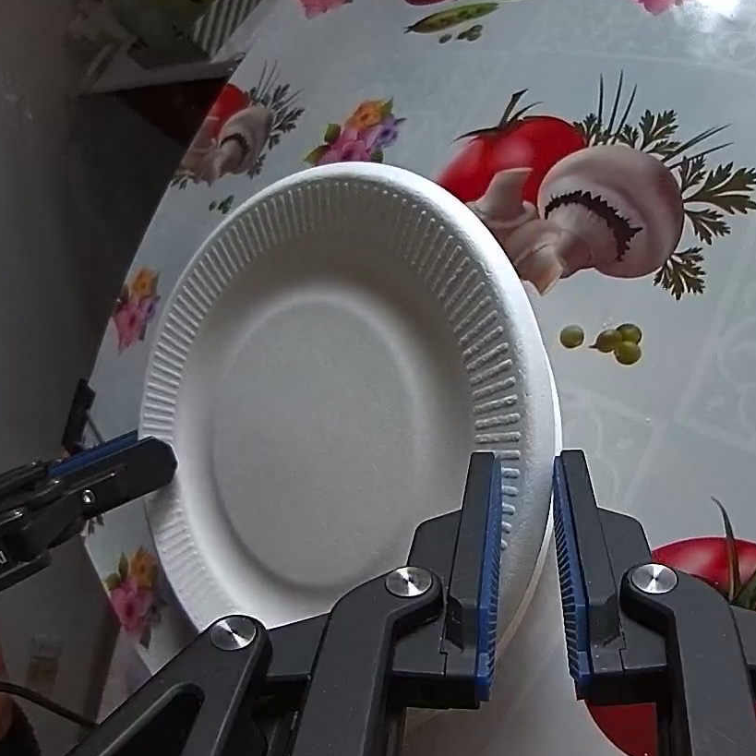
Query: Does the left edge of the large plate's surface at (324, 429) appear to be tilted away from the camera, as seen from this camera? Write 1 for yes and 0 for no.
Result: 1
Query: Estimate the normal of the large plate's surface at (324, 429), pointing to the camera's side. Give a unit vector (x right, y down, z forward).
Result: [-0.61, -0.14, -0.78]
